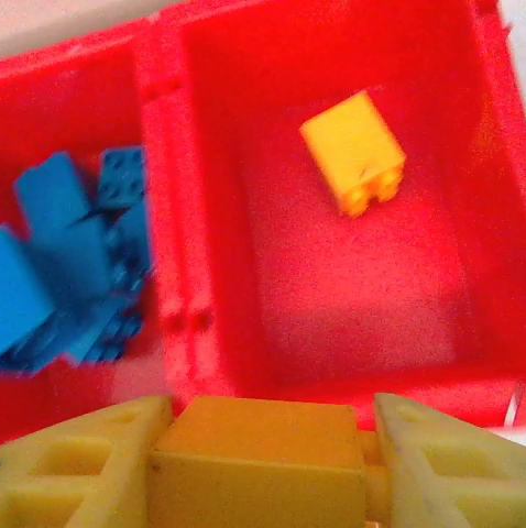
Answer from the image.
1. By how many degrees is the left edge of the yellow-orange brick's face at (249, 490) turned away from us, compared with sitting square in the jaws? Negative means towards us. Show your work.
Normal (right, down, forward): x=-0.10, y=0.15, z=-0.98
Line between the fingertips: x=1.00, y=0.01, z=-0.01
Result: 5
